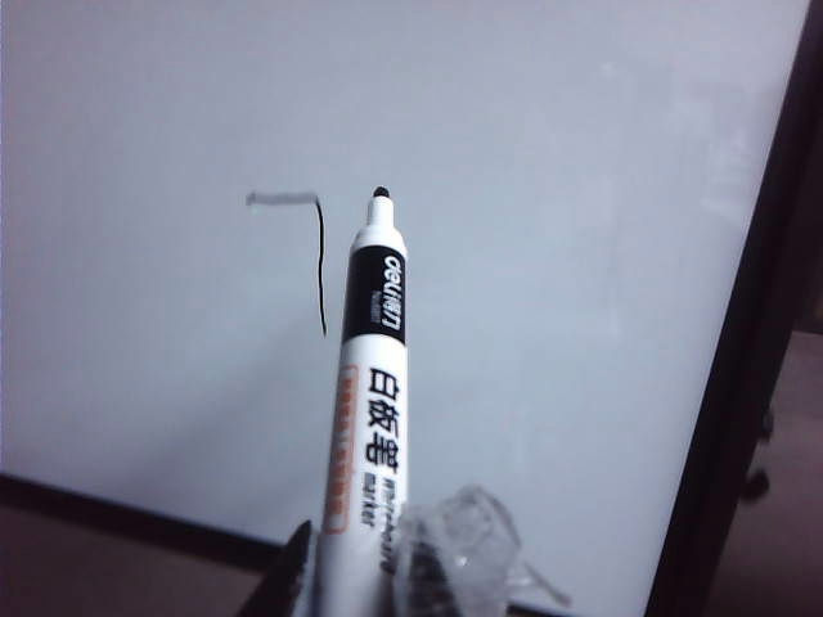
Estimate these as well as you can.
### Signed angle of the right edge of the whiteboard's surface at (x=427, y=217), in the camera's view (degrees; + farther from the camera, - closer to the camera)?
-14

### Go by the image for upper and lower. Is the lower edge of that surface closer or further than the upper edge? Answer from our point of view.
further

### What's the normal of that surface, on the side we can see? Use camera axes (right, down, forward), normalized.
x=-0.26, y=0.35, z=-0.90

